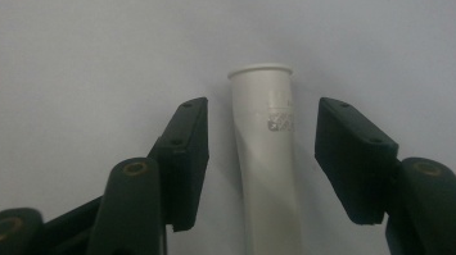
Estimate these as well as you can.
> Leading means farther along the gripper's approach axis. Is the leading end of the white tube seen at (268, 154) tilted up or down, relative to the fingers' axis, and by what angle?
up by 68°
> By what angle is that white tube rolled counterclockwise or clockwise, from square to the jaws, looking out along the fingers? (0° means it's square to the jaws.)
counterclockwise by 5°
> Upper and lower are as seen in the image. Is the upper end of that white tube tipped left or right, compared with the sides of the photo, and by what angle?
left by 5°
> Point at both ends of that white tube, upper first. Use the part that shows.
(260, 65) and (276, 254)
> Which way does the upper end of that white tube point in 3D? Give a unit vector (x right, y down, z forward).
(-0.08, -1.00, 0.00)
